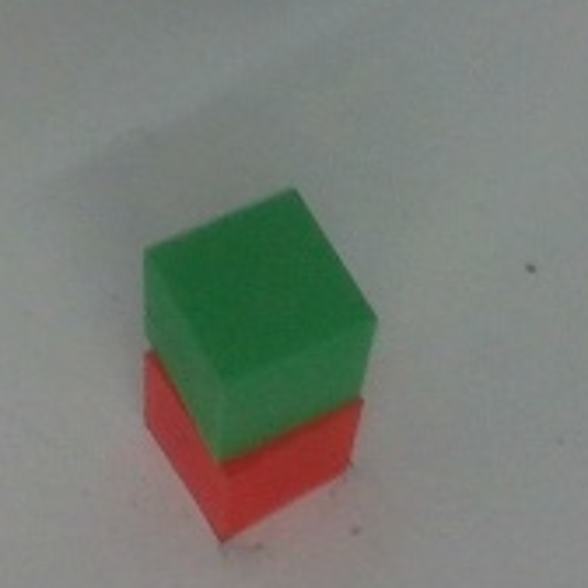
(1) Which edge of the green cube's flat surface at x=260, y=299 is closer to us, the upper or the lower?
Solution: The lower edge.
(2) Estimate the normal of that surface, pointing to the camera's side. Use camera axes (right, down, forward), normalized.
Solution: (0.05, -0.45, -0.89)
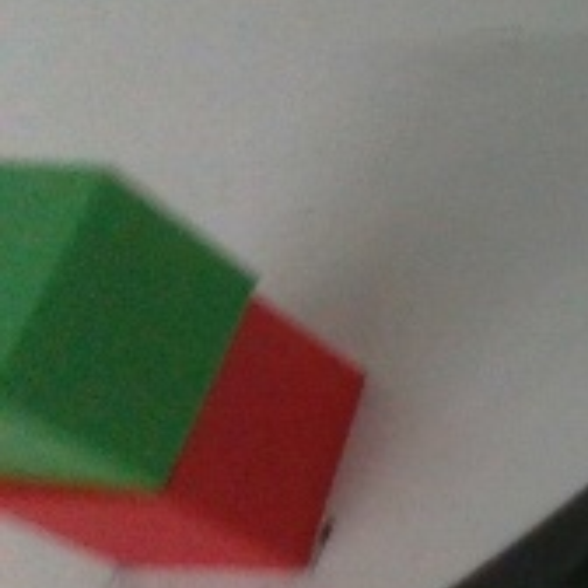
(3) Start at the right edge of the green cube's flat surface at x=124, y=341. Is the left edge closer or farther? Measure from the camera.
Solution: Closer.
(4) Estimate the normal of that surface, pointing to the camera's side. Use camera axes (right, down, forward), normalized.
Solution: (0.79, 0.07, -0.61)
